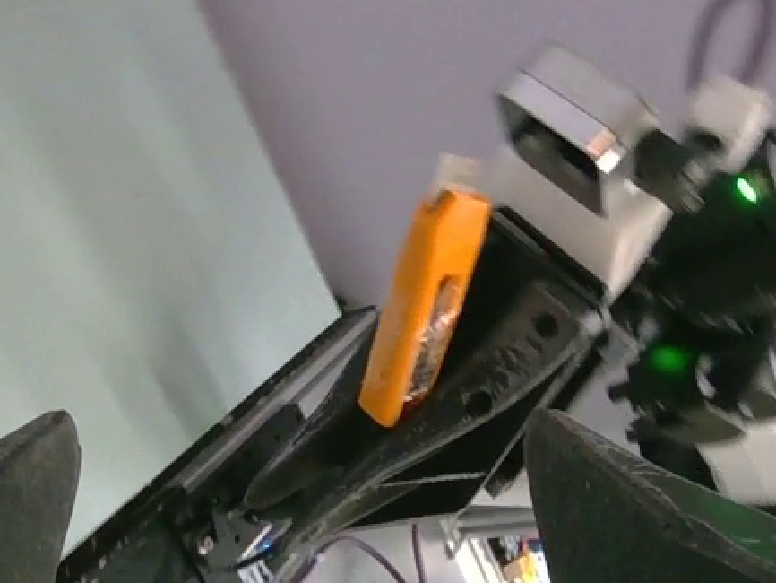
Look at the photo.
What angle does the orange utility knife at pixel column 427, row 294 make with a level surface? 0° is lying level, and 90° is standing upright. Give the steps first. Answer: Ends: upper column 474, row 160; lower column 381, row 424
Axis, lower to upper (right, down, forward): [0.21, -0.72, -0.67]
Up: [0.83, -0.26, -0.49]
Result: 44°
